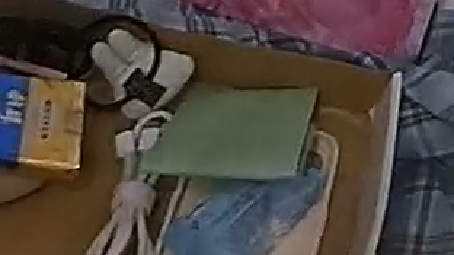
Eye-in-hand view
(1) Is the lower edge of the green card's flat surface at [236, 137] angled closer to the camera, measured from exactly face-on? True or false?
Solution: true
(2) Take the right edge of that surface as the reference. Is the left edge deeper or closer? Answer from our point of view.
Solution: deeper
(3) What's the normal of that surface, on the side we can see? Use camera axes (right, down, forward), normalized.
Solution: [-0.09, -0.87, -0.48]
